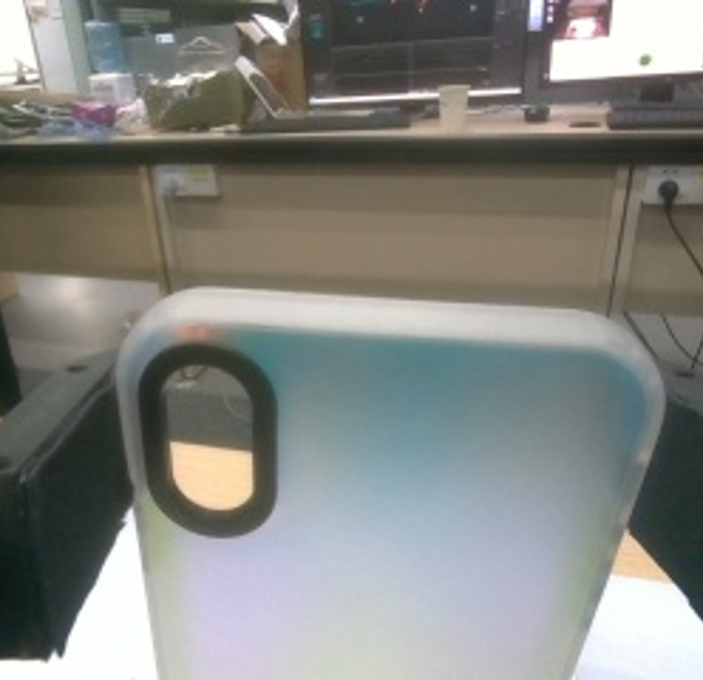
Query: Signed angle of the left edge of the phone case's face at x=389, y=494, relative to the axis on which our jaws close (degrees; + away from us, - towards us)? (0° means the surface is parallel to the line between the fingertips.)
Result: 4
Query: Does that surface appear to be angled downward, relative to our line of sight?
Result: Yes
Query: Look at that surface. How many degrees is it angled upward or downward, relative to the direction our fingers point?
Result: 8° down
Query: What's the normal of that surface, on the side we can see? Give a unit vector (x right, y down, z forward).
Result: (-0.01, 0.44, -0.90)
